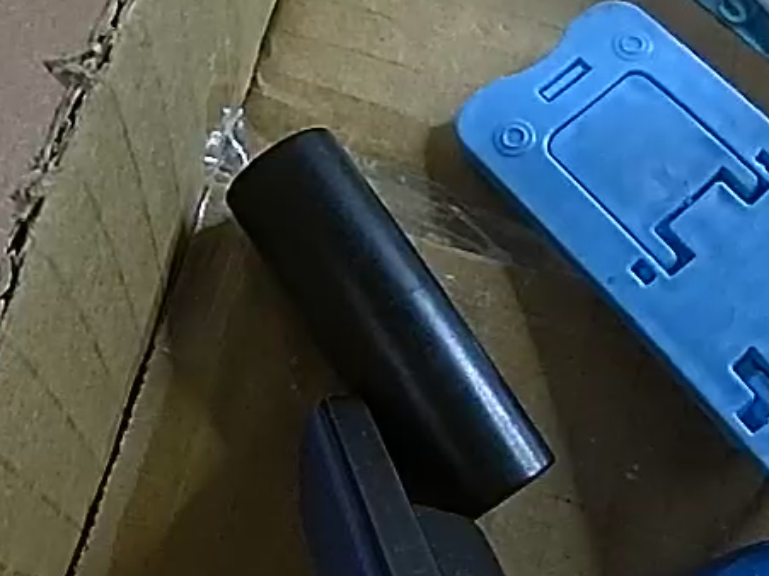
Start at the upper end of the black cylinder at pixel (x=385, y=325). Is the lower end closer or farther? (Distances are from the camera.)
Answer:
closer
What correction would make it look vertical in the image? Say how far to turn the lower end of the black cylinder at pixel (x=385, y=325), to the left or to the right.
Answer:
turn it 34 degrees left
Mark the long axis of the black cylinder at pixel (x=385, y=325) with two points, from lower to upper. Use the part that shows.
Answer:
(x=502, y=500) and (x=265, y=151)
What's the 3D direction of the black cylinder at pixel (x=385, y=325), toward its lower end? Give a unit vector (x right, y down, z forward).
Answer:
x=0.56, y=0.81, z=-0.19
